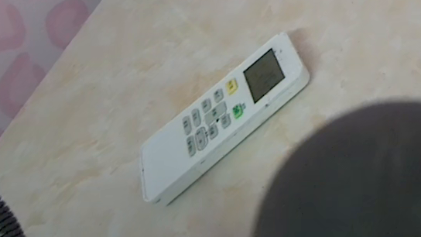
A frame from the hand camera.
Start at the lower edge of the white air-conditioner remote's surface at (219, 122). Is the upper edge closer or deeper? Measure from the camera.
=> deeper
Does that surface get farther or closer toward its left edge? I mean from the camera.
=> farther
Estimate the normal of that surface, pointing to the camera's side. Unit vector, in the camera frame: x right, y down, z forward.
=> (-0.59, -0.50, -0.63)
